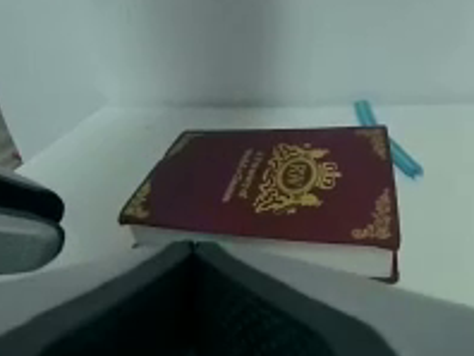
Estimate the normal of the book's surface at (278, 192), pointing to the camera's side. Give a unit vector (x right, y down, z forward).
[-0.18, -0.78, -0.59]
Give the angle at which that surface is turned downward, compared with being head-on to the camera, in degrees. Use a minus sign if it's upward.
-50
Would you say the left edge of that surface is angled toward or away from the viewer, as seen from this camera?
Away from the viewer.
